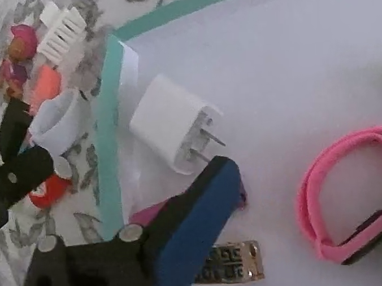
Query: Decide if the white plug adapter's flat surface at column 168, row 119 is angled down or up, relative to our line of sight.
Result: up
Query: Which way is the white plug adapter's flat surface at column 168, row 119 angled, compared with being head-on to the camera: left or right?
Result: left
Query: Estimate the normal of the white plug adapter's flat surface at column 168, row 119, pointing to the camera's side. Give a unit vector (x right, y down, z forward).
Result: x=-0.52, y=-0.22, z=-0.82
